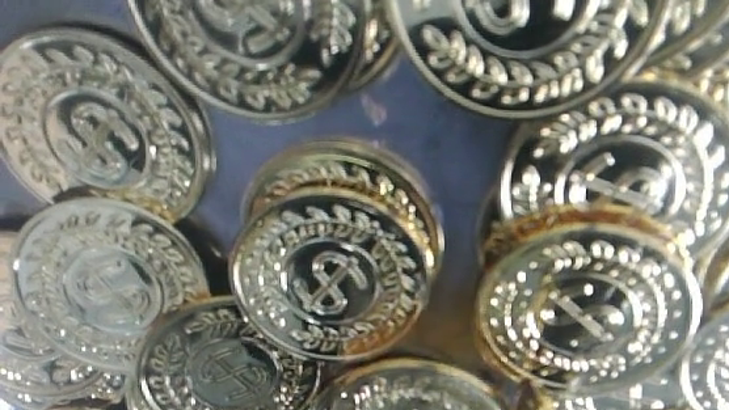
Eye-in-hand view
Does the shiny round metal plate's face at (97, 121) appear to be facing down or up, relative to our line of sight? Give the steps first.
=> Normal (right, down, forward): x=-0.07, y=0.46, z=-0.88
Result: Down.
